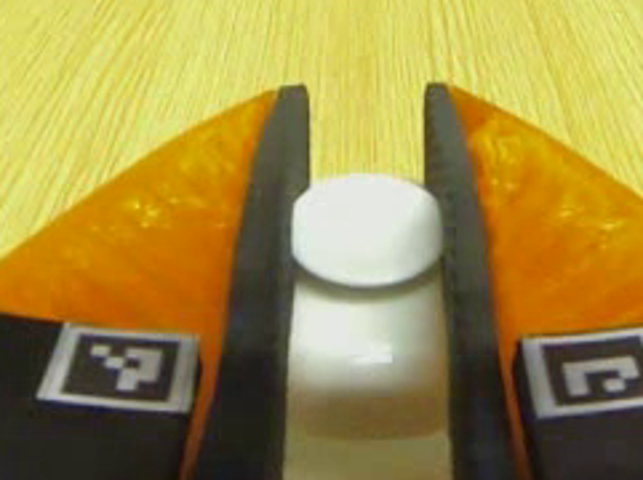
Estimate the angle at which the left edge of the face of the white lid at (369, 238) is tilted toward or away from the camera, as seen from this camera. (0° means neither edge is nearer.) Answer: toward the camera by 3°
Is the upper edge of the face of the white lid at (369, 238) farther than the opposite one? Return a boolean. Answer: true
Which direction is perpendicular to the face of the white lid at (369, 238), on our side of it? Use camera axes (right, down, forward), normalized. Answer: x=0.01, y=-0.60, z=-0.80
